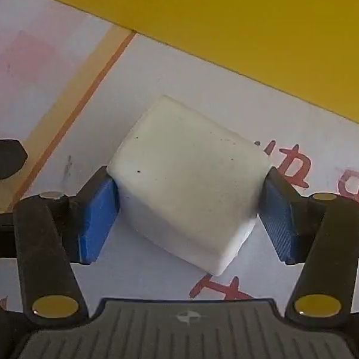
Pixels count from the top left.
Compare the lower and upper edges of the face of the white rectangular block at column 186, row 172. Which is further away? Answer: the upper edge
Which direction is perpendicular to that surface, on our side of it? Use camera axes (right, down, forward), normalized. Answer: [-0.04, -0.36, -0.93]
